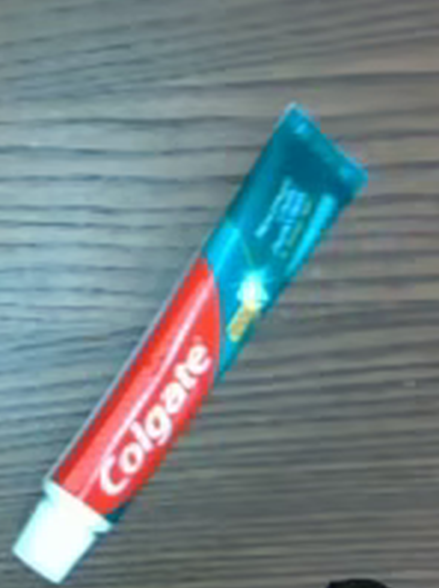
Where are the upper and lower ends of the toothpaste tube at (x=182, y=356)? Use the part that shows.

(x=337, y=128) and (x=36, y=570)

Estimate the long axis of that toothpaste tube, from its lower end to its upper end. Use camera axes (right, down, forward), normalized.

(0.52, -0.82, 0.25)

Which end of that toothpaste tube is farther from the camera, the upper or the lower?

The upper end.

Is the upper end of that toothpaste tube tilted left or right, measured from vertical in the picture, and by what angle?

34° right.

